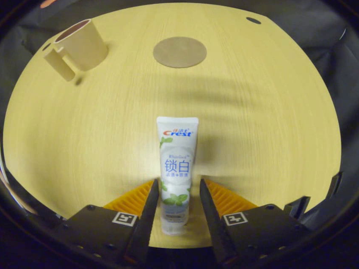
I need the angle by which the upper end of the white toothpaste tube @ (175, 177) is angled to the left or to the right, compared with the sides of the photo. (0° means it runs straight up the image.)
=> 3 degrees right
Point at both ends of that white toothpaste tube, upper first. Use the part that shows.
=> (179, 116) and (173, 235)
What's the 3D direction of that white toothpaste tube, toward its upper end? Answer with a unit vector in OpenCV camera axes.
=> (0.04, -0.99, 0.15)
